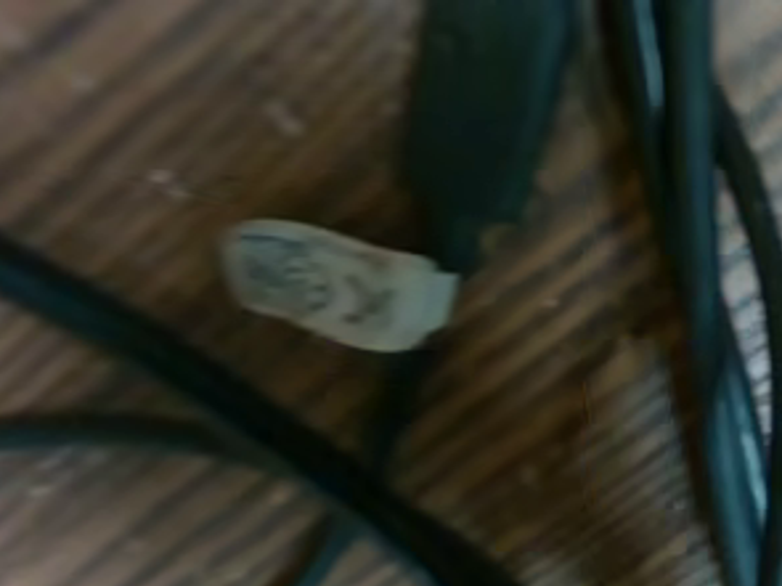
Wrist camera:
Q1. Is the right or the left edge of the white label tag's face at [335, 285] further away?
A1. the left edge

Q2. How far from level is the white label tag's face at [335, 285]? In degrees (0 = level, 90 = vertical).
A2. 3°

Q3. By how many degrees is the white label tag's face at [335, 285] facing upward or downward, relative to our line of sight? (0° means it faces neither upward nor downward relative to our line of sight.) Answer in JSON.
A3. {"direction": "down", "degrees": 16}

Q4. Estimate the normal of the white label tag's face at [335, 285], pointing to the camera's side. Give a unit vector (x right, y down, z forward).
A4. [-0.26, 0.27, -0.93]

